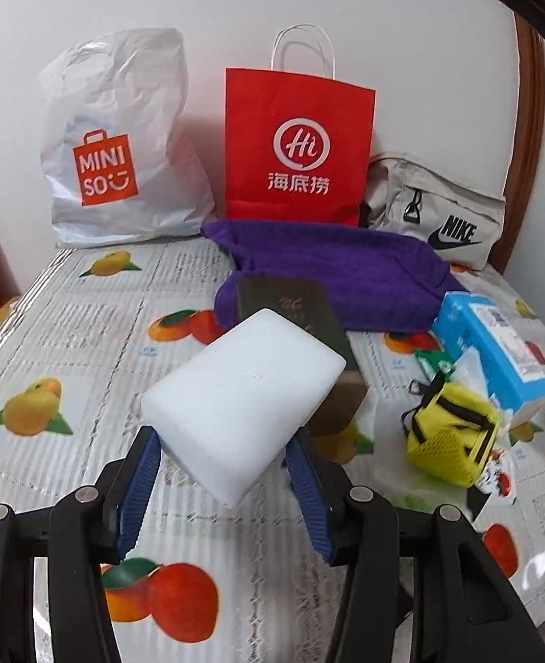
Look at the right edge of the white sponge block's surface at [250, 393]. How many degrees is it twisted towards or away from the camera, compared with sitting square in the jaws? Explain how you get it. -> Normal (right, down, forward): (0.27, -0.73, -0.63)
Line between the fingertips: (0.99, 0.01, 0.17)
Result: away by 9°
